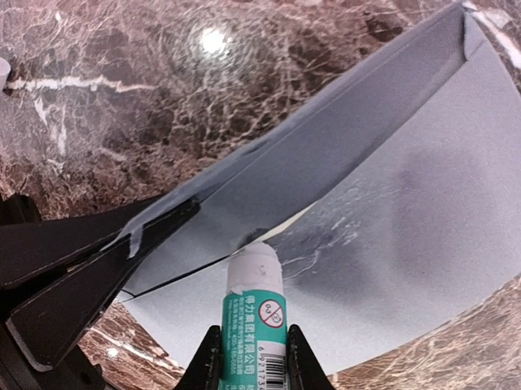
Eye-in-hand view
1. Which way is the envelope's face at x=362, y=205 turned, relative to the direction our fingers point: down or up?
up
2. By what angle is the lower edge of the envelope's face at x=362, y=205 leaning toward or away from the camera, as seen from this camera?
18° away
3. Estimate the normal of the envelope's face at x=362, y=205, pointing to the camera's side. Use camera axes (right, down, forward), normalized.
(-0.21, 0.28, -0.94)
